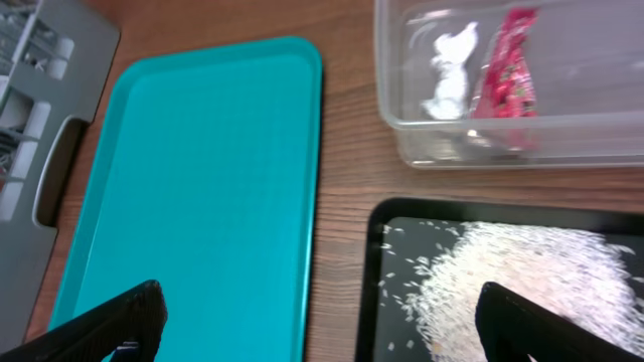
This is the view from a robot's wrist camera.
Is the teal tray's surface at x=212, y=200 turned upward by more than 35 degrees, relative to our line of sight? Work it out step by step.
Normal (right, down, forward): (-0.26, -0.28, -0.92)
Result: Nope.

